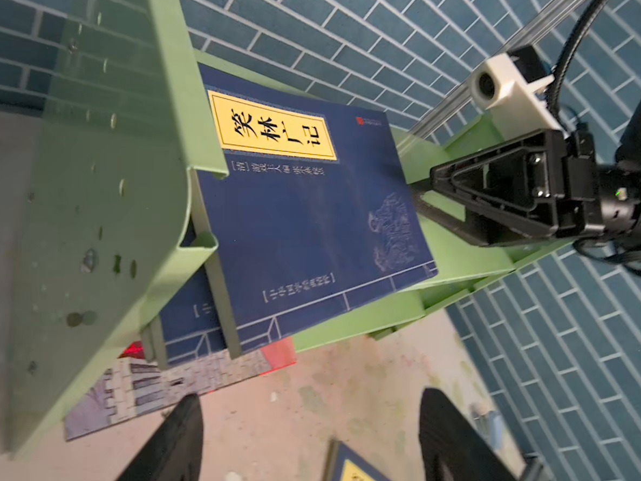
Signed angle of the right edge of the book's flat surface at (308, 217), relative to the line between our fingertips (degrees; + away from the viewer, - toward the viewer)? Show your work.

Normal (right, down, forward): (0.65, -0.35, -0.68)
Line between the fingertips: (1.00, -0.01, 0.04)
Result: 38

